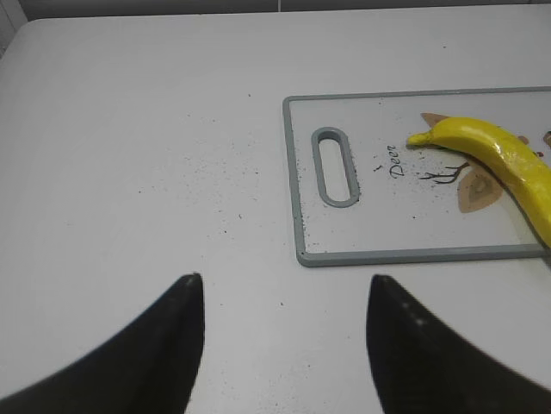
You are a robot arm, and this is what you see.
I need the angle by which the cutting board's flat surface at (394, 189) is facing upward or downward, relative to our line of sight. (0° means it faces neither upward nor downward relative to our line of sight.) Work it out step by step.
Normal (right, down, forward): [-0.01, -0.60, -0.80]
Result: 40° up
